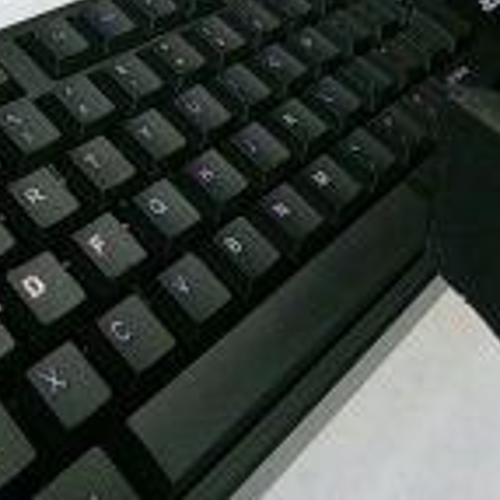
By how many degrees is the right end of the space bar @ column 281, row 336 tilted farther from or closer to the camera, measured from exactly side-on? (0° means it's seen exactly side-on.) 40° farther from the camera
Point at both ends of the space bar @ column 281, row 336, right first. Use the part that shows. column 428, row 205 and column 129, row 471
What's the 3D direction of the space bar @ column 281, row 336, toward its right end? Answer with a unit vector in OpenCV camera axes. x=0.62, y=-0.46, z=0.63
